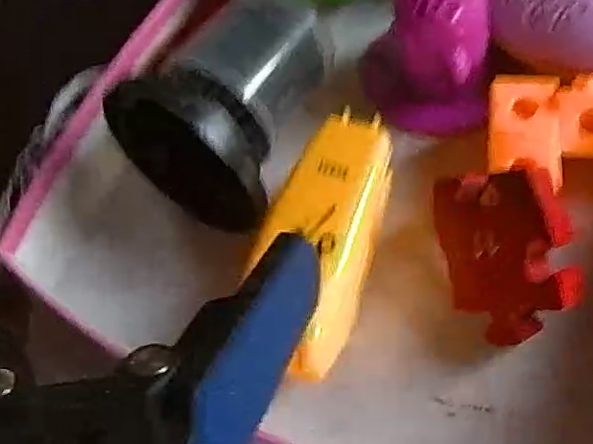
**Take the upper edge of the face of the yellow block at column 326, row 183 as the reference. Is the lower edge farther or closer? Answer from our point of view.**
Closer

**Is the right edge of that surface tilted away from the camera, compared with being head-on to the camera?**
No

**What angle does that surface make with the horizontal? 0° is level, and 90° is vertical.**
3 degrees

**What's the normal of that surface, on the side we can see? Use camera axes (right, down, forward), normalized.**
[-0.29, -0.43, -0.86]

